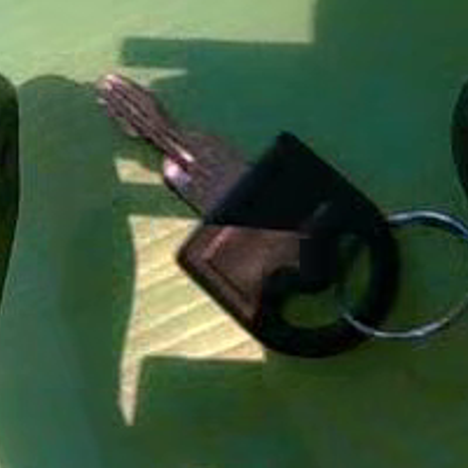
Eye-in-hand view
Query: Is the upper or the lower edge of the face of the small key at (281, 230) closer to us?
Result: lower
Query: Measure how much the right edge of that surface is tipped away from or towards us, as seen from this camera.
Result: towards by 6°
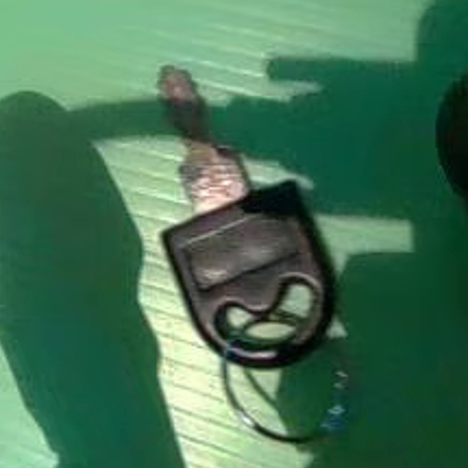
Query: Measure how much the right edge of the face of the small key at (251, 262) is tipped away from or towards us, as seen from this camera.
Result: towards by 4°
